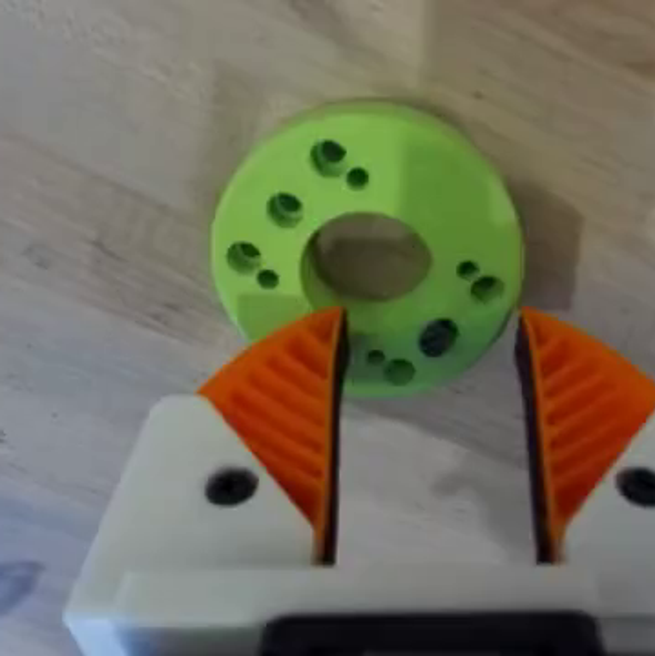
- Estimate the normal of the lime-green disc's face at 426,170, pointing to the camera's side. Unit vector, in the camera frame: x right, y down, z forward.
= (-0.12, 0.51, -0.85)
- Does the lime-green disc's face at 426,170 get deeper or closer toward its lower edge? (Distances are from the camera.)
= Deeper
